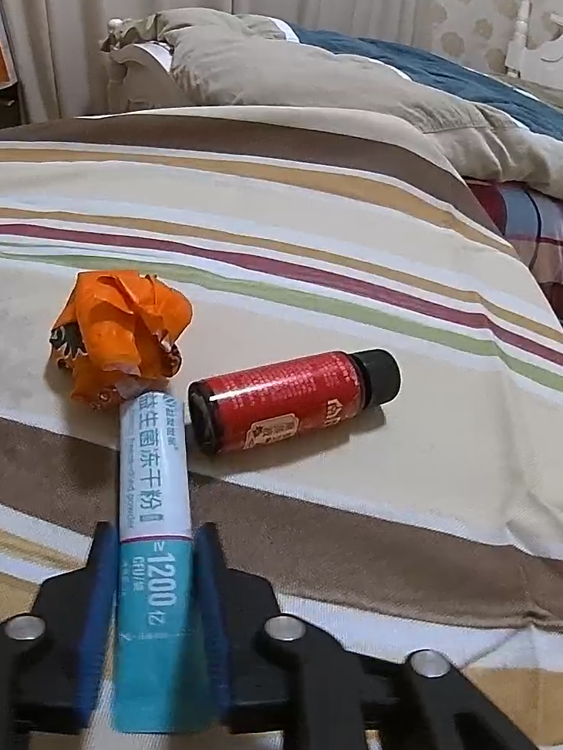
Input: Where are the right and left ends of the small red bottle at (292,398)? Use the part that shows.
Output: (399,368) and (184,428)
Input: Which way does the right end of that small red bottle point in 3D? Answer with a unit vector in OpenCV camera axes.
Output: [0.87, -0.23, 0.44]
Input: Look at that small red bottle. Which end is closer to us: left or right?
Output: left
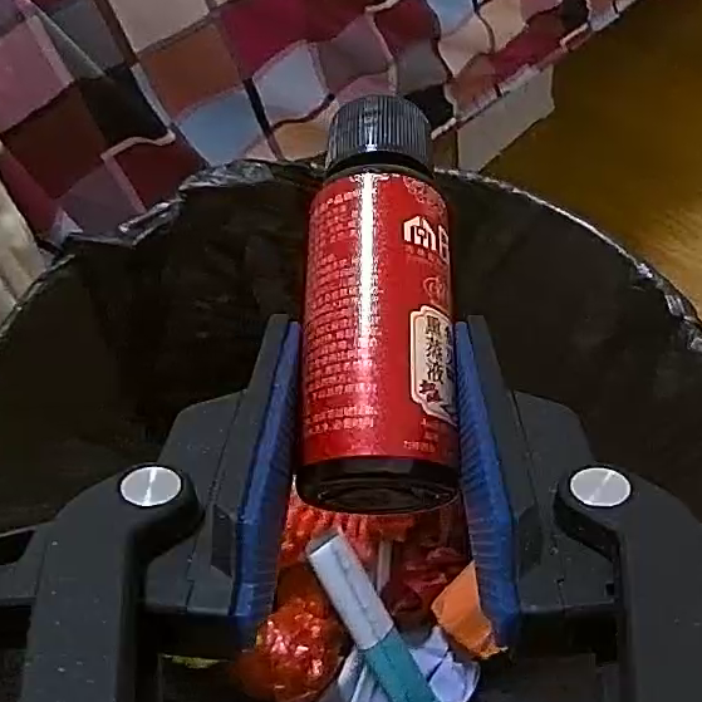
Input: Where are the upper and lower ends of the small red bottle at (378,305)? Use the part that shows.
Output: (387,95) and (370,513)
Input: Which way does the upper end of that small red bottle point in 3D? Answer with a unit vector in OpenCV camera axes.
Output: [0.06, -0.89, 0.46]
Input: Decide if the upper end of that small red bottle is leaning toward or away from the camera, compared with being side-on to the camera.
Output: away
